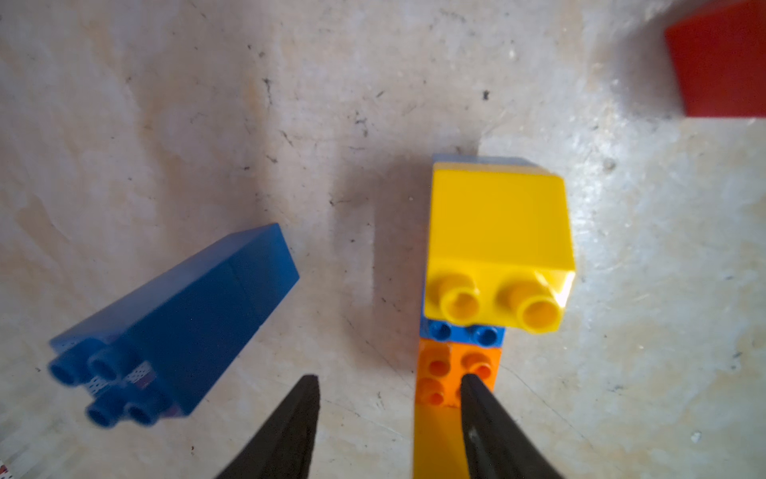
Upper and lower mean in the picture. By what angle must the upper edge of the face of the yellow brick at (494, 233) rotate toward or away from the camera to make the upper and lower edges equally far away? Turn it toward the camera by 28 degrees.
